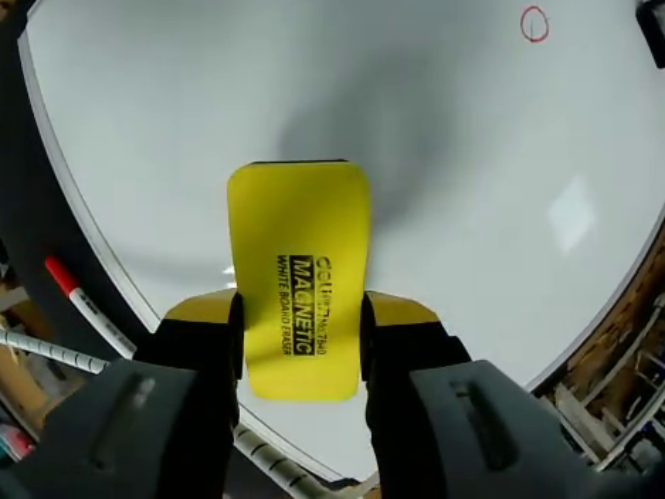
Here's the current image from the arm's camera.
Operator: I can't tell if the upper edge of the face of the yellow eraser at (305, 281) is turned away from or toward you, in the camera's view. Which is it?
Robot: toward
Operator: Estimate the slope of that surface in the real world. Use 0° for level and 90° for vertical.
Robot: 2°
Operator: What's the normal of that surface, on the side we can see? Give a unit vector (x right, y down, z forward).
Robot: x=0.04, y=0.33, z=-0.94
